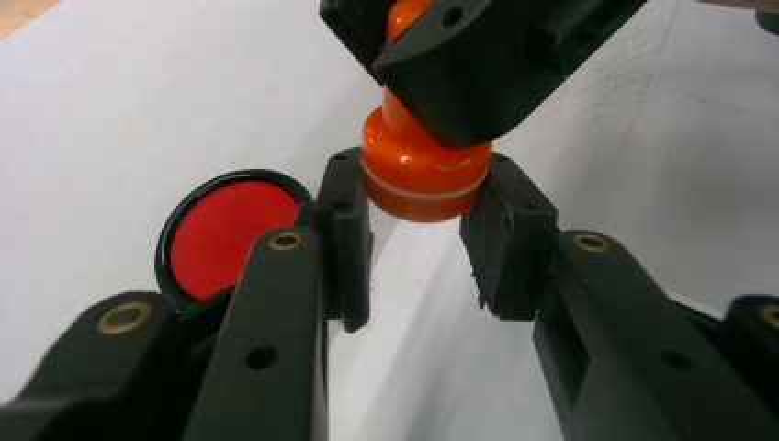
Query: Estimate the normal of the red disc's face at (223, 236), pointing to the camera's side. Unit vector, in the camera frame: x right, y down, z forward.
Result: [-0.09, -0.50, -0.86]
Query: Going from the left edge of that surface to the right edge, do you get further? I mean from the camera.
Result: No.
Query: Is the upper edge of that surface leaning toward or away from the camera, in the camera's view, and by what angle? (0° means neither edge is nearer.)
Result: 31 degrees away.
